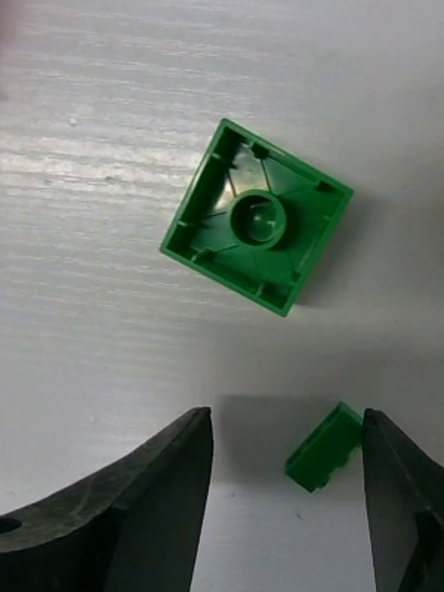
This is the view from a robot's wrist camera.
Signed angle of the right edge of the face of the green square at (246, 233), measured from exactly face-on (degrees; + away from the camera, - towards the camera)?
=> -2
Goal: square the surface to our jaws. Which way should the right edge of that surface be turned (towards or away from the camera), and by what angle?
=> Turn it 5° towards the camera.
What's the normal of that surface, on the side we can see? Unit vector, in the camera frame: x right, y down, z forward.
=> (-0.07, 0.07, -0.99)
